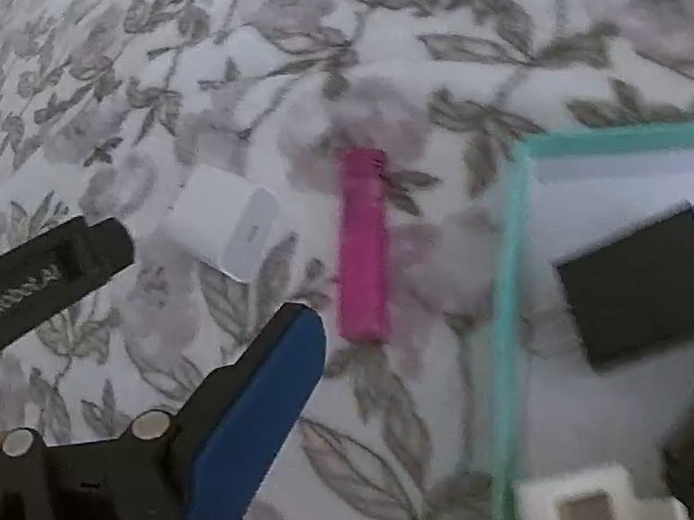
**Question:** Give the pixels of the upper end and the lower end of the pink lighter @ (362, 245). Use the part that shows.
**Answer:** (363, 149) and (365, 341)

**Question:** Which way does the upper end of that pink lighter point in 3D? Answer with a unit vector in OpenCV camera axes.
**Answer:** [0.01, -0.94, 0.34]

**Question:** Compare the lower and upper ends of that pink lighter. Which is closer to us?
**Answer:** lower

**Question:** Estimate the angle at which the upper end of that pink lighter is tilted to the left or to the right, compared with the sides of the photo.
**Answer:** left by 1 degree

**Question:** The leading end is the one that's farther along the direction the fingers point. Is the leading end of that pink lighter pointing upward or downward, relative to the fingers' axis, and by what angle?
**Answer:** up by 45 degrees

